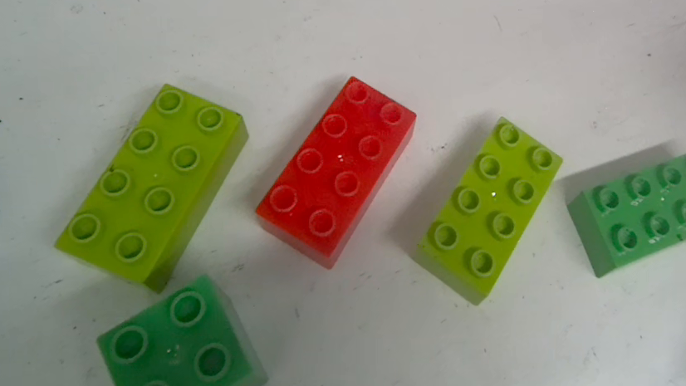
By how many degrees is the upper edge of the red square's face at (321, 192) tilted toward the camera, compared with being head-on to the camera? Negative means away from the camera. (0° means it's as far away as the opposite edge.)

-20

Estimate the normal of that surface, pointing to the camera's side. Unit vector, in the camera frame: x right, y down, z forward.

[-0.01, -0.33, -0.94]

